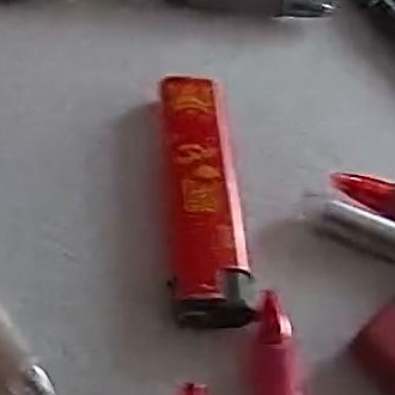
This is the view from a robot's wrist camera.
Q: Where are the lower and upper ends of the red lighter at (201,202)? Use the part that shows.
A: (214,329) and (184,75)
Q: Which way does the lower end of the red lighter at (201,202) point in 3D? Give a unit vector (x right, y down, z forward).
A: (0.09, 0.78, -0.62)
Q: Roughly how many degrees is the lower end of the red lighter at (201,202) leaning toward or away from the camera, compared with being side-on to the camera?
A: toward by 39°
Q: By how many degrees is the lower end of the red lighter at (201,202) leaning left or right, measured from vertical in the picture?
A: right by 7°
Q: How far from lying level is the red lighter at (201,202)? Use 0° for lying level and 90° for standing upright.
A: 1°
